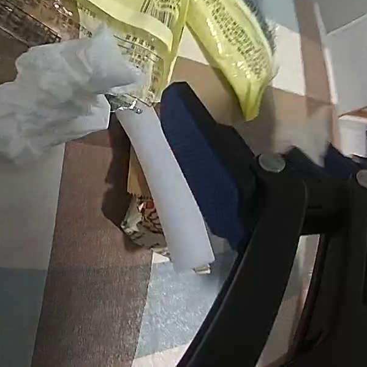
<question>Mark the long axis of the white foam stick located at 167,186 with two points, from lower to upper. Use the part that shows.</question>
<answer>199,268 and 132,104</answer>
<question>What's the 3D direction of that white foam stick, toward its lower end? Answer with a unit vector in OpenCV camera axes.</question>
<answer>x=0.40, y=0.91, z=0.10</answer>
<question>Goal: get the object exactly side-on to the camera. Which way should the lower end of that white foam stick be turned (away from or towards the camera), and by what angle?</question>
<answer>Turn it towards the camera by 6°.</answer>
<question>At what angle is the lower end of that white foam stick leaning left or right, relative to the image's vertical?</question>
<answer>Right by 22°.</answer>
